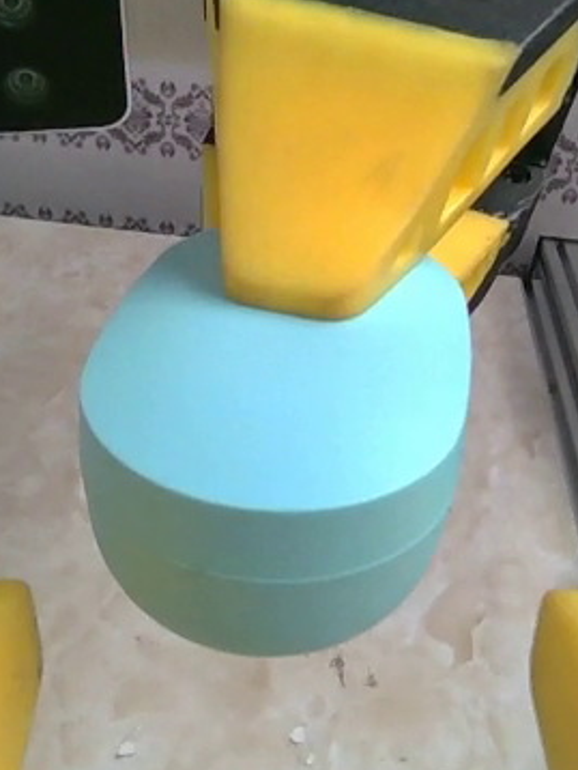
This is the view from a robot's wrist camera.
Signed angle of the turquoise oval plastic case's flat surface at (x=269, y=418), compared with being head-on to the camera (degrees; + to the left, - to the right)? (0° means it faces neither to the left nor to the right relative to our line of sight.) -3
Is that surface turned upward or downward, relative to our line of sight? Up.
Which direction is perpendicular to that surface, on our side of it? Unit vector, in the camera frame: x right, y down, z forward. (0.05, -0.74, -0.67)
